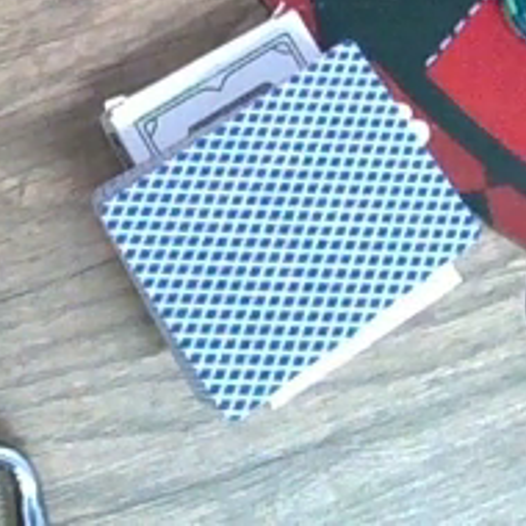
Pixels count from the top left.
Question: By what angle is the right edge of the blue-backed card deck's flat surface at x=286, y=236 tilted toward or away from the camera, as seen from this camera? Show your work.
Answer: Normal (right, down, forward): (0.28, 0.05, -0.96)
Result: 17 degrees away

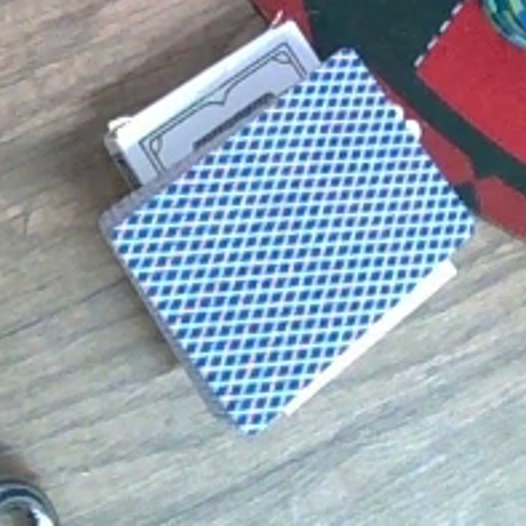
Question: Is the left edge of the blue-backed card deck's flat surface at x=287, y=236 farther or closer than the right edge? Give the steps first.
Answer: Normal (right, down, forward): (0.30, 0.07, -0.95)
Result: closer

